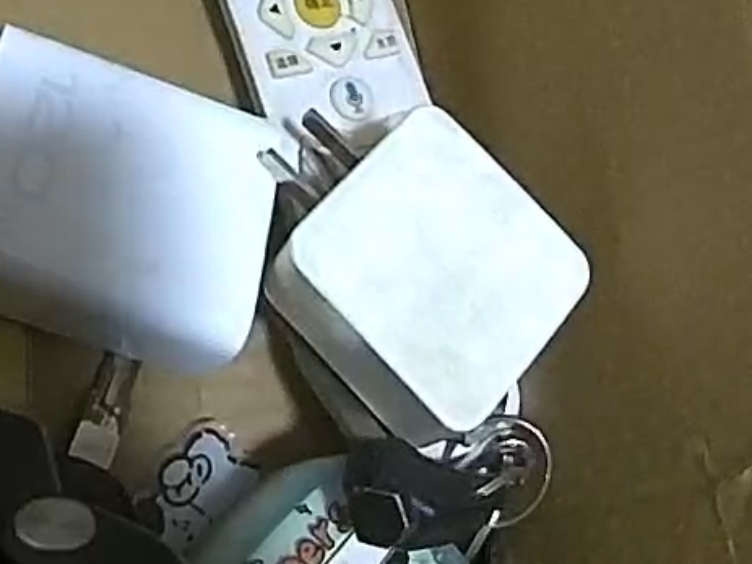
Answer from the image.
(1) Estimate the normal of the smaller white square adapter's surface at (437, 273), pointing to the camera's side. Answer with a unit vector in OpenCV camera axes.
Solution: (0.20, -0.27, -0.94)
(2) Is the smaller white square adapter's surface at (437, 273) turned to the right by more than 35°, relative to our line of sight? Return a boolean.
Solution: false
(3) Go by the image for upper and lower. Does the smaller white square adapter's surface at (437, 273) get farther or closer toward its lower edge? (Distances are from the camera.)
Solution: closer
